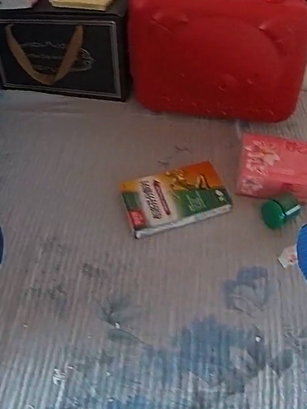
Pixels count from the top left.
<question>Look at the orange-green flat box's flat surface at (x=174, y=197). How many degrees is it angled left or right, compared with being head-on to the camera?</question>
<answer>3° right</answer>
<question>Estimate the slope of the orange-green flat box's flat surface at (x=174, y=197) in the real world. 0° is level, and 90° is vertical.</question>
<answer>1°</answer>
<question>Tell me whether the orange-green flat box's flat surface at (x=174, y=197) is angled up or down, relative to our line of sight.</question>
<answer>Up</answer>
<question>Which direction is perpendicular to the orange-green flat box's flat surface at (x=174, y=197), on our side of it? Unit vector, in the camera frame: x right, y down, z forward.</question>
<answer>x=0.00, y=-0.57, z=-0.82</answer>
